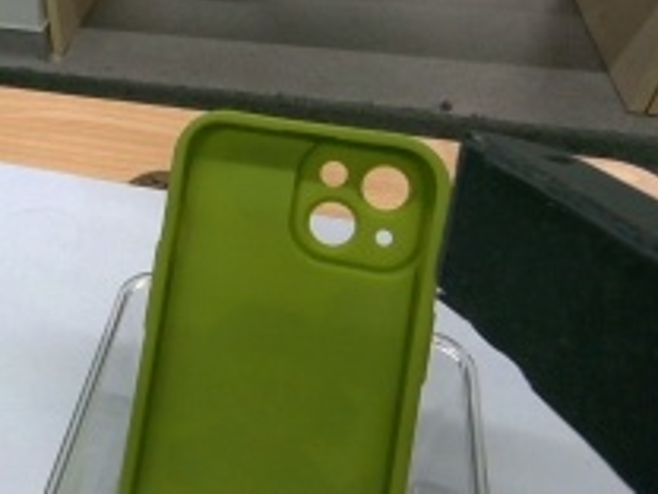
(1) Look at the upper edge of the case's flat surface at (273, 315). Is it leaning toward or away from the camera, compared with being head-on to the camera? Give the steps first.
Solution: Normal (right, down, forward): (0.07, 0.07, -1.00)
Result: toward
